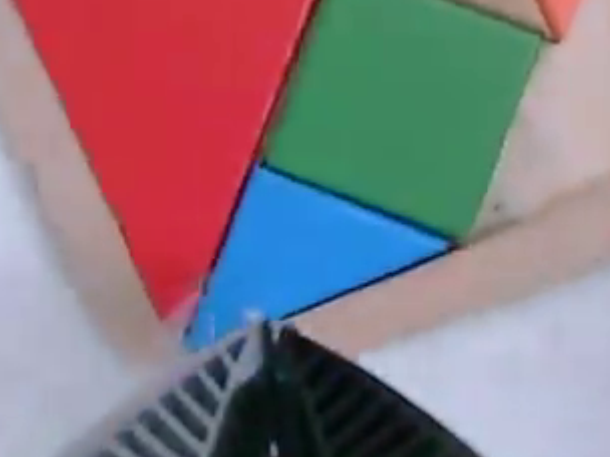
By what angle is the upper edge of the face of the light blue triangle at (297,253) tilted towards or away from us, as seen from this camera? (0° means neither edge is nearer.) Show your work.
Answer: Normal (right, down, forward): x=-0.04, y=0.12, z=-0.99
Result: towards by 8 degrees
